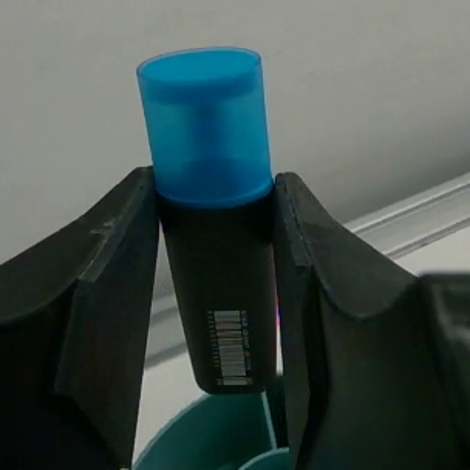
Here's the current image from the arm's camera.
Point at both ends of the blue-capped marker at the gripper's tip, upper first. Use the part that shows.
(200, 49) and (234, 394)
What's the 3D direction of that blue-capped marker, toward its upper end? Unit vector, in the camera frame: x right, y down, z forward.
(-0.07, -0.82, -0.57)
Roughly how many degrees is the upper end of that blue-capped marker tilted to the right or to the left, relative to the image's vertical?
6 deg to the left
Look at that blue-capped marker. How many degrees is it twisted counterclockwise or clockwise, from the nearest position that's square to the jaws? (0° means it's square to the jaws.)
4 deg counterclockwise
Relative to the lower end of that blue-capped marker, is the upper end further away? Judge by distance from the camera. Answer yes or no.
no
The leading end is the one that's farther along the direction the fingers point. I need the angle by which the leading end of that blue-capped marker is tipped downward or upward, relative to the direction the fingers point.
63 deg upward
